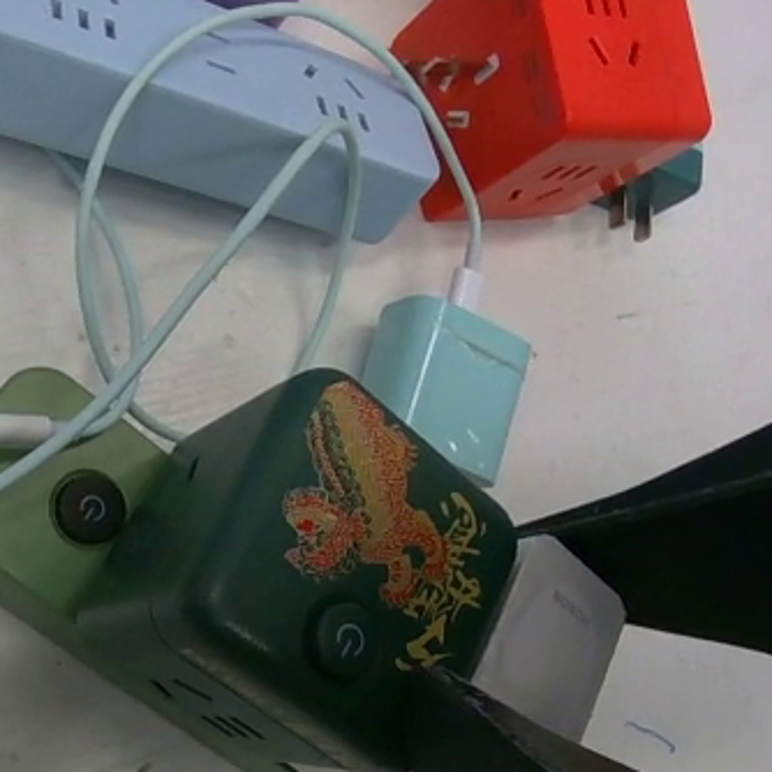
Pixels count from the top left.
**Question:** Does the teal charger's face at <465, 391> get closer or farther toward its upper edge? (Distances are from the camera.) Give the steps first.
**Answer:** Normal (right, down, forward): (0.56, -0.12, -0.82)
Result: Farther

